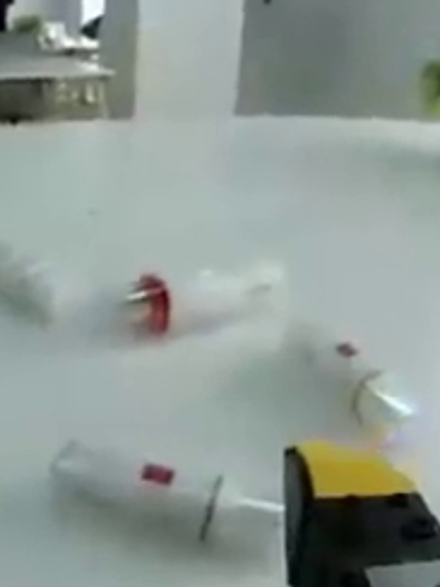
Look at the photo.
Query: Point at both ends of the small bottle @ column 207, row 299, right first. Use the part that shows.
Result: column 287, row 284 and column 127, row 312
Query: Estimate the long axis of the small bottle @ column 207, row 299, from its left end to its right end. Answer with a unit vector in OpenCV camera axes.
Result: (0.84, -0.14, 0.52)
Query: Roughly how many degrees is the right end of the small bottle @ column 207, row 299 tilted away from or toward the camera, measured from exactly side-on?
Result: away by 31 degrees
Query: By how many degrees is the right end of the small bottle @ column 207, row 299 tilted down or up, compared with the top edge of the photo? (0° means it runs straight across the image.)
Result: up by 10 degrees
